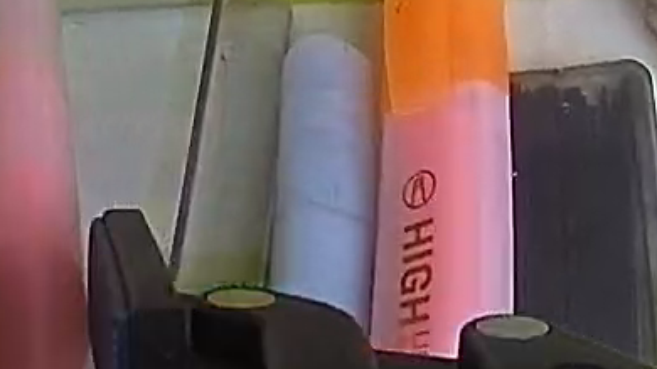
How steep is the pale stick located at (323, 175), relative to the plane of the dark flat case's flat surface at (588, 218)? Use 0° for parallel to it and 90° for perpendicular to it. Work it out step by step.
Ends: upper (326, 31); lower (317, 320)
Axis, lower to upper (right, down, forward): [0.02, -0.86, 0.51]
Other normal: [-0.10, -0.48, -0.87]
Result: 2°
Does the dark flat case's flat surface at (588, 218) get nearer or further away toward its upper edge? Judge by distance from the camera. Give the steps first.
Normal (right, down, forward): [-0.10, -0.48, -0.87]
Result: further away
